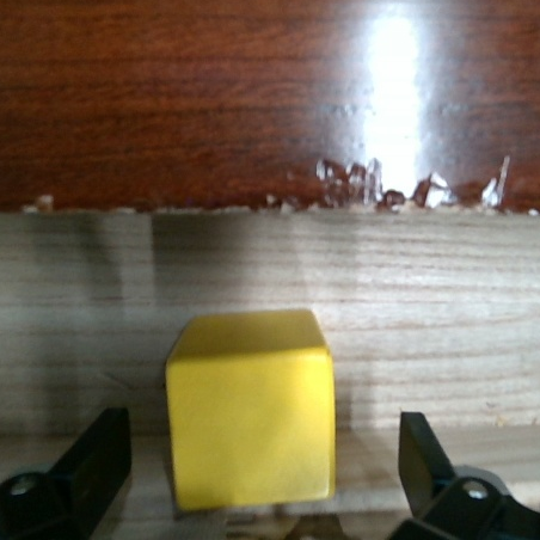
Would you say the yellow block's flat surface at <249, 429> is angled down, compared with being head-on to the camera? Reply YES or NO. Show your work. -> Normal (right, down, forward): x=0.01, y=0.14, z=-0.99
Result: YES
